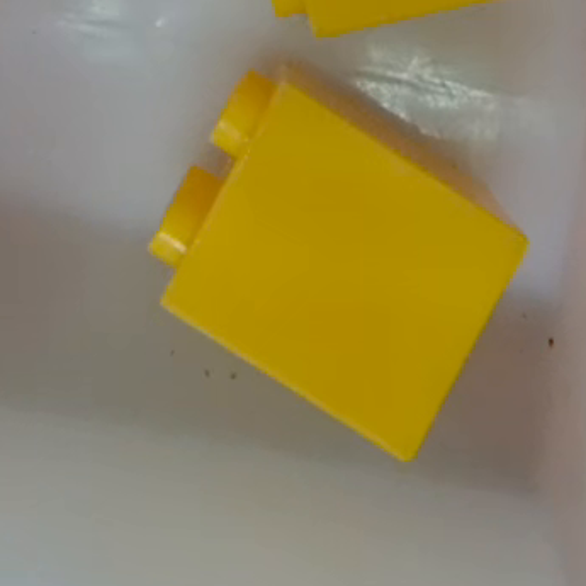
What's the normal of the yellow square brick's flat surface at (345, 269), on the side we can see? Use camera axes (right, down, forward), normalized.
[0.02, 0.27, -0.96]

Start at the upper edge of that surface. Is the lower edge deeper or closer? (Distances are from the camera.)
deeper

